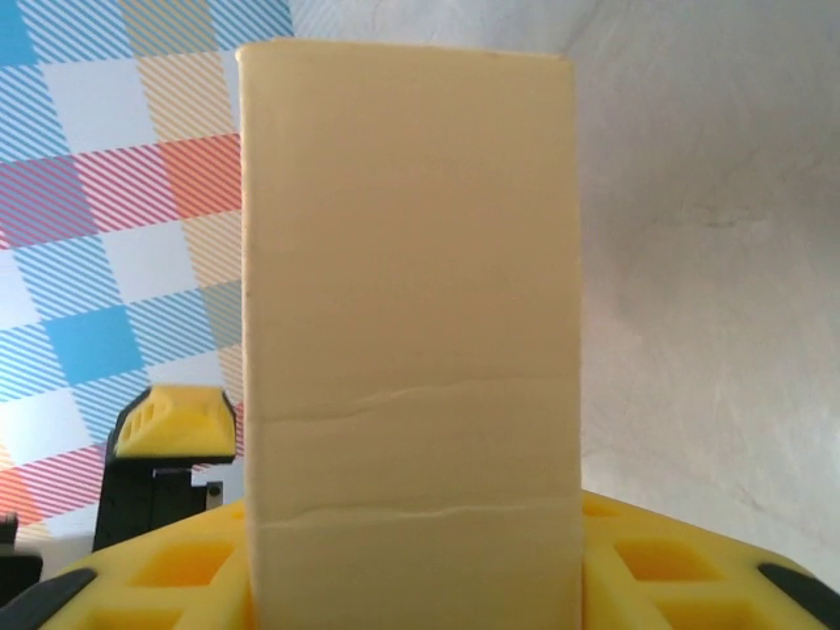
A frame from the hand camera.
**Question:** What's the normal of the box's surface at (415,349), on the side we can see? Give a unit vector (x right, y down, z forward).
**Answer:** [0.10, 0.04, -0.99]

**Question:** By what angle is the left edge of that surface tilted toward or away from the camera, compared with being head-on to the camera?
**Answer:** 5° toward

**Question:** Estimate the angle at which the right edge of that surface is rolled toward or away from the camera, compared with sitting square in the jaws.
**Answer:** 6° away

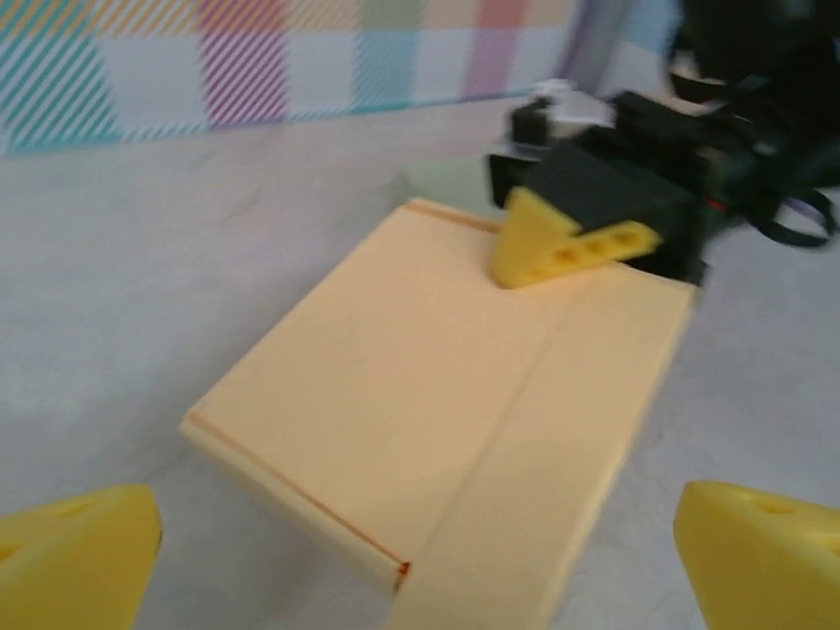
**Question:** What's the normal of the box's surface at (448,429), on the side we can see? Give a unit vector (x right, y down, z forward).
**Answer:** [-0.13, -0.67, -0.74]

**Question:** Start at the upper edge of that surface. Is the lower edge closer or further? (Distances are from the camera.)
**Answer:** Closer

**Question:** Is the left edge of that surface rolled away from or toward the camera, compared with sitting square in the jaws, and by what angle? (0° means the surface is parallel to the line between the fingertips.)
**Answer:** 7° away

